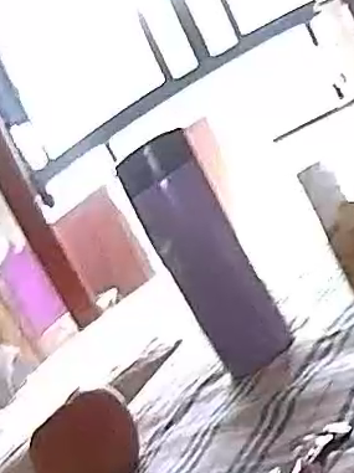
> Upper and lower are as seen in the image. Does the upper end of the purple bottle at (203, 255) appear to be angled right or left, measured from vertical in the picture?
Left
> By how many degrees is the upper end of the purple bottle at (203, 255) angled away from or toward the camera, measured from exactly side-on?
Toward the camera by 3°
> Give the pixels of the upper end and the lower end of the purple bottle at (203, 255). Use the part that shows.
(149, 141) and (262, 368)
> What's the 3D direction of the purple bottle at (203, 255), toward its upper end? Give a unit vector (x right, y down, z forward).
(-0.49, -0.87, -0.01)
